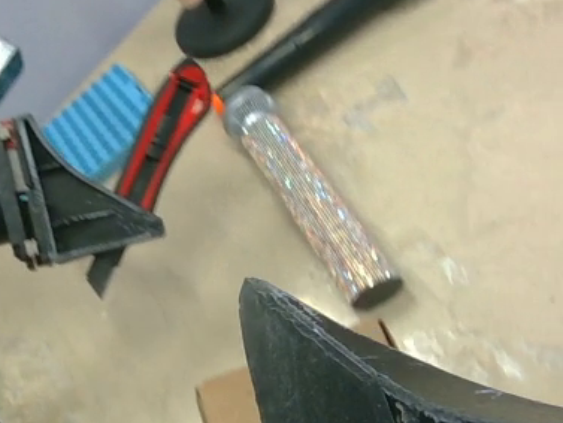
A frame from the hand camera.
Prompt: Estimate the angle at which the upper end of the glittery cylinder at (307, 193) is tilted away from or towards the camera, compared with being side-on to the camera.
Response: Away by 36 degrees

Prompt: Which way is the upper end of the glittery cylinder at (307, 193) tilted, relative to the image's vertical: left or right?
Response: Left

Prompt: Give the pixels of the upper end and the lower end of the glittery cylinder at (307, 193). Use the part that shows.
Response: (236, 92) and (383, 301)

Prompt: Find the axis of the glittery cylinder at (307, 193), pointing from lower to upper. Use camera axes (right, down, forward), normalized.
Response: [-0.44, -0.70, 0.56]

